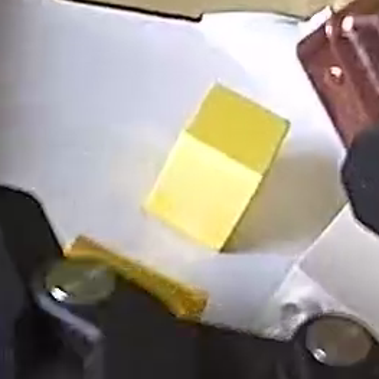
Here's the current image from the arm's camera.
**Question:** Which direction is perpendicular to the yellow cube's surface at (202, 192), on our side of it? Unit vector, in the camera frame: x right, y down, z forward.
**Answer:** x=-0.33, y=0.50, z=-0.80

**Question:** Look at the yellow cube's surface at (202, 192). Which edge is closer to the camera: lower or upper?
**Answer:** The upper edge.

